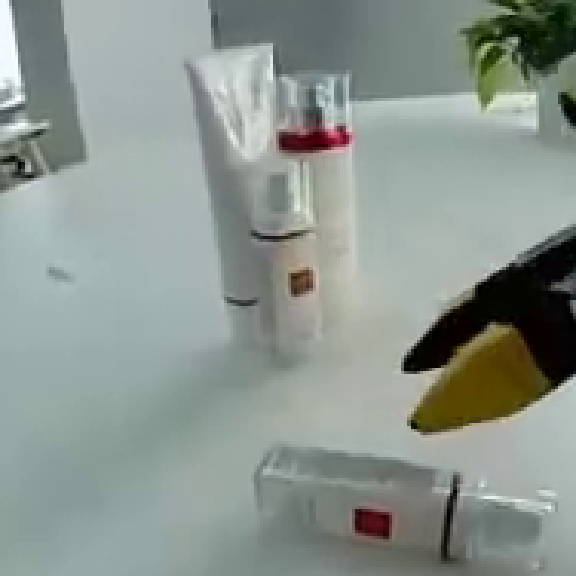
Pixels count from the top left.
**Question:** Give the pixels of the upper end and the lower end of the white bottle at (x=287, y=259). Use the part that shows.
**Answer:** (x=277, y=160) and (x=298, y=359)

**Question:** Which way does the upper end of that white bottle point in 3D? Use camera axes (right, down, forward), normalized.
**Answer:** x=-0.11, y=-0.94, z=-0.33

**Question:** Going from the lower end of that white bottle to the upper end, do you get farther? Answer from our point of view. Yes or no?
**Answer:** no

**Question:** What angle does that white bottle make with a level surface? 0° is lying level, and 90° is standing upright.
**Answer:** 86 degrees

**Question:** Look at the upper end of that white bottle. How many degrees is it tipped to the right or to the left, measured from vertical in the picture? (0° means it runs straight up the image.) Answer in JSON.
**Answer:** {"direction": "left", "degrees": 6}

